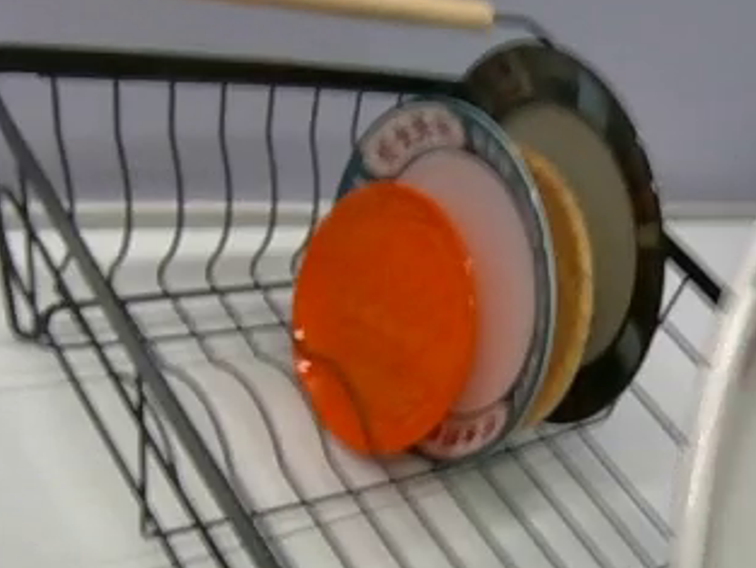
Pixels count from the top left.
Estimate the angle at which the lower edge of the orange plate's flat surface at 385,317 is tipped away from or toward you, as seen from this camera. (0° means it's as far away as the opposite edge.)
toward by 6 degrees
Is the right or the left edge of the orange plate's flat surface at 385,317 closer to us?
right
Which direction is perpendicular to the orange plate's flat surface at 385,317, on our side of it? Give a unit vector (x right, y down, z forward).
x=-0.76, y=-0.09, z=-0.64
